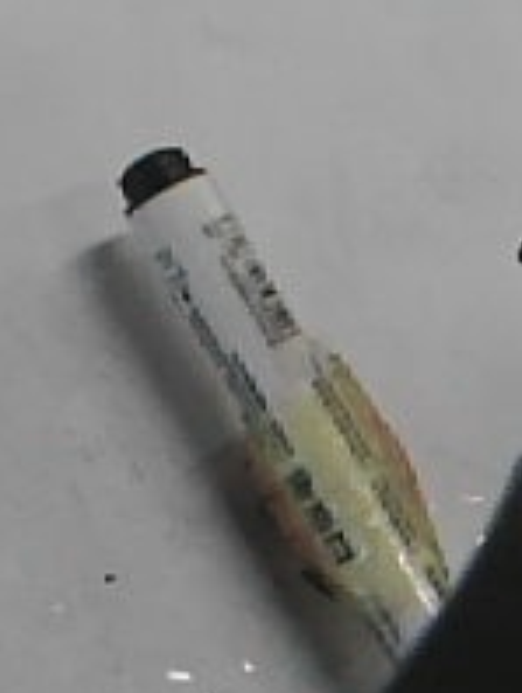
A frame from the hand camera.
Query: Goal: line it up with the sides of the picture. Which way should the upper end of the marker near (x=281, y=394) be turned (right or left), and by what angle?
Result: turn it 30 degrees right
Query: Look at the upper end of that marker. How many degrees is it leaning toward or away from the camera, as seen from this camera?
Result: 2 degrees toward
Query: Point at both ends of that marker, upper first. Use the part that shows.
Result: (x=143, y=156) and (x=421, y=636)
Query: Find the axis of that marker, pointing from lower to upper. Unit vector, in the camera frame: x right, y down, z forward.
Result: (-0.50, -0.86, -0.01)
